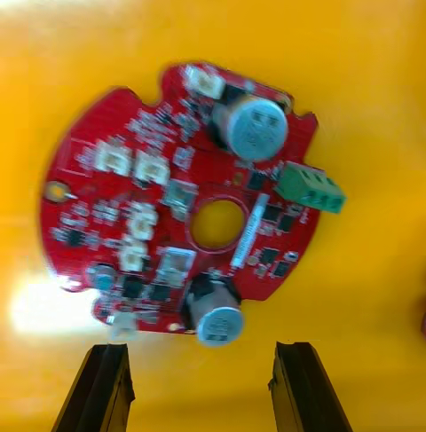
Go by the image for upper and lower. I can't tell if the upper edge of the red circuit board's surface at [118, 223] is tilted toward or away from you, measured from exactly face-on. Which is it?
Toward
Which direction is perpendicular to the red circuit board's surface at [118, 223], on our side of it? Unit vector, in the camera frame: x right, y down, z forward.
x=0.28, y=0.45, z=-0.85
